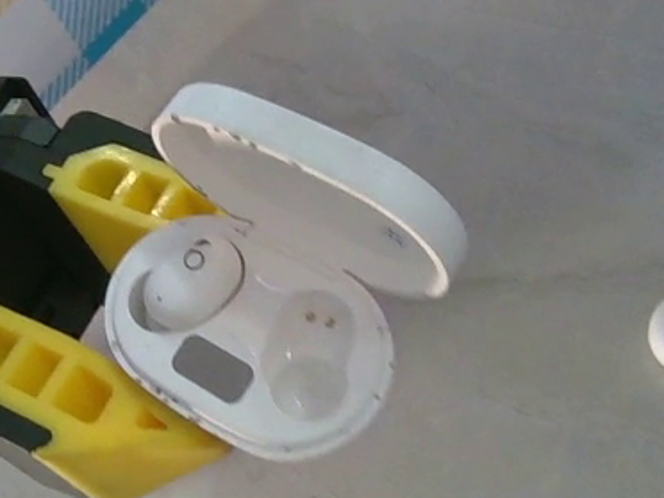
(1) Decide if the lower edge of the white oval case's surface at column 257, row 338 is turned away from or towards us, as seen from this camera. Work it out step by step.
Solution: Normal (right, down, forward): x=0.03, y=-0.37, z=-0.93
Result: towards
